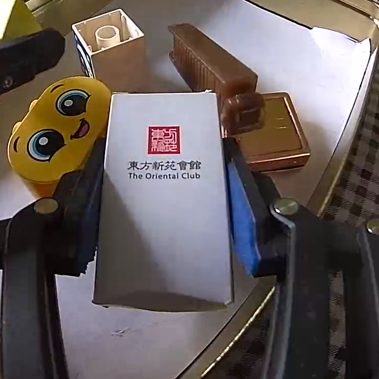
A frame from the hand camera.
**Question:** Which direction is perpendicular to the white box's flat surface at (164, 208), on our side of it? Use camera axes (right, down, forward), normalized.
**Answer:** (0.03, -0.32, -0.95)

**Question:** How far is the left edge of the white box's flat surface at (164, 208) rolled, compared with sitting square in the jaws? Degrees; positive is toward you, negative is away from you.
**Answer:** -3

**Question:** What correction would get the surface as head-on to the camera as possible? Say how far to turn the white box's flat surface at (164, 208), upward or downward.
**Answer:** turn it down by 15°

